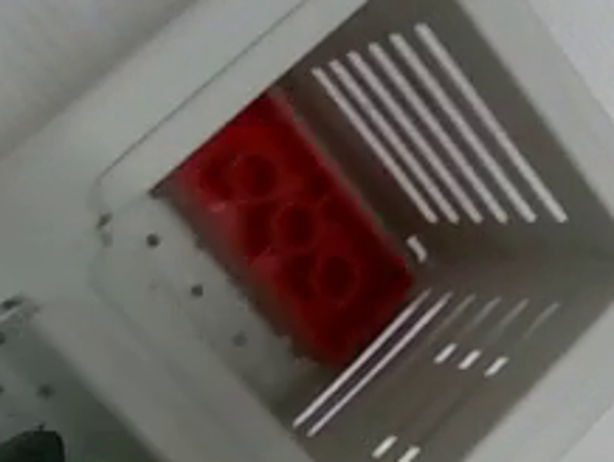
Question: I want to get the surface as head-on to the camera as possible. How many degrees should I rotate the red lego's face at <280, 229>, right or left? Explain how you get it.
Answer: Normal (right, down, forward): (0.39, 0.11, -0.91)
Result: turn it 22° left

